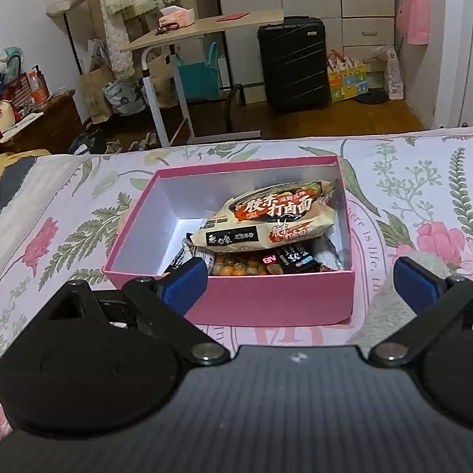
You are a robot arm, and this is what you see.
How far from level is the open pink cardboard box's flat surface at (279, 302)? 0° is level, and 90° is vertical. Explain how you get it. Normal (right, down, forward): [-0.15, 0.73, -0.67]
Up: [-0.22, -0.67, -0.71]
Result: 89 deg
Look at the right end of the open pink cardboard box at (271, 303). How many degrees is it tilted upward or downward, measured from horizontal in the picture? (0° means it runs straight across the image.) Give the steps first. Ends: right (357, 296); left (186, 304)
Result: up by 3 deg
